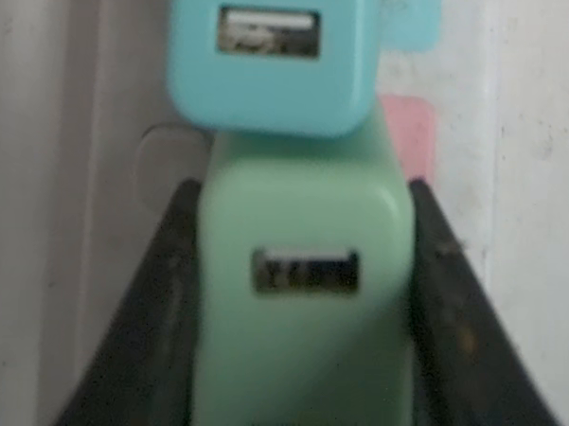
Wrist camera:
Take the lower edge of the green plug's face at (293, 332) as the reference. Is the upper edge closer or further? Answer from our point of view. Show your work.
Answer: Normal (right, down, forward): (-0.05, 0.46, -0.89)
Result: closer
